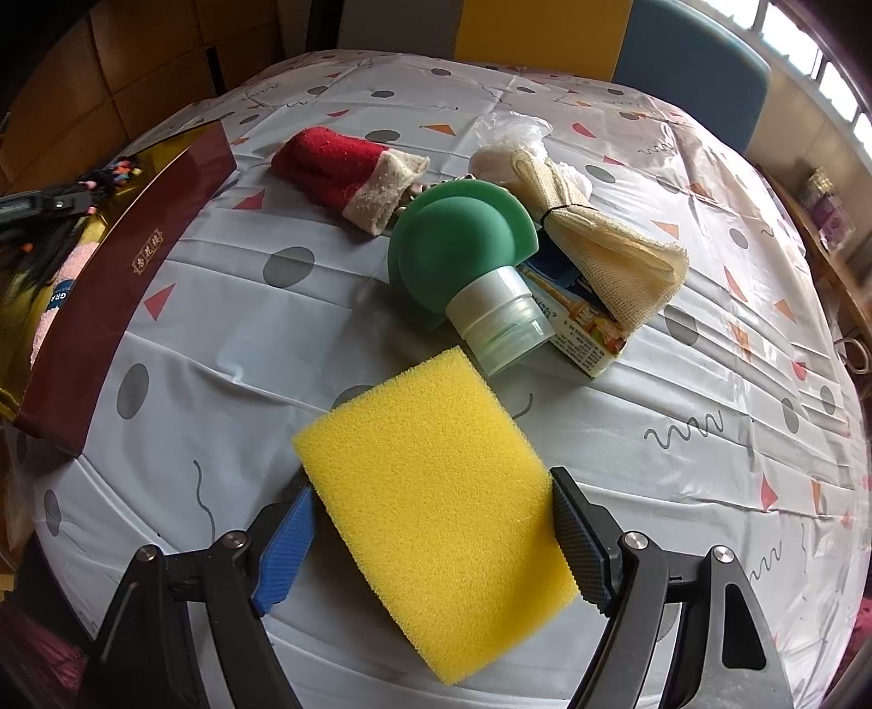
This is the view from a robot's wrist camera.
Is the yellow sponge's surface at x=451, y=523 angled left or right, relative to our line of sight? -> right
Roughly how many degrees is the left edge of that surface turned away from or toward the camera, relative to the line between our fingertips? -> toward the camera by 5 degrees
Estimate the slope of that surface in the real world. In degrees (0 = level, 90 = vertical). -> 2 degrees
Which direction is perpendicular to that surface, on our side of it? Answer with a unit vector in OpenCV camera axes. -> [0.10, -0.46, -0.88]
